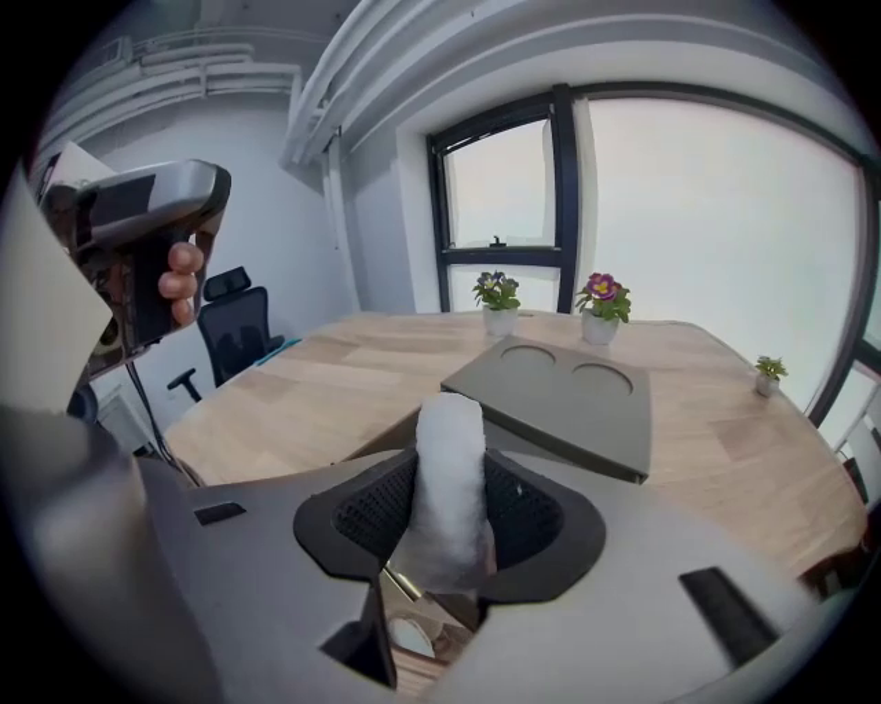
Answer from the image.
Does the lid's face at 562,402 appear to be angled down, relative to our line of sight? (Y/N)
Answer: N
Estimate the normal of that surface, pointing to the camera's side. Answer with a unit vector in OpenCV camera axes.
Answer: (-0.11, -0.88, -0.46)
